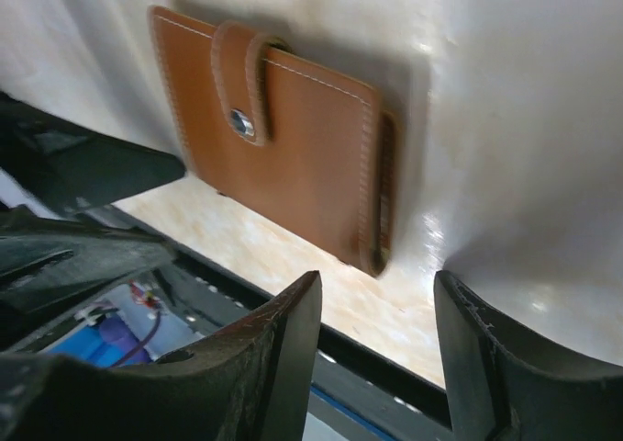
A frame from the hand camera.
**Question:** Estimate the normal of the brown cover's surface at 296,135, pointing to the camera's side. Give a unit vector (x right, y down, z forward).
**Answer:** [-0.67, 0.54, -0.51]

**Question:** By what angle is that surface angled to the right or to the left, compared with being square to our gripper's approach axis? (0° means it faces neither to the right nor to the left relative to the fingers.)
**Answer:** 35 degrees left

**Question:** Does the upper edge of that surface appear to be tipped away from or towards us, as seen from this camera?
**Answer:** towards

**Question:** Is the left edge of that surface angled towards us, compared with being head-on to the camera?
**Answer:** no

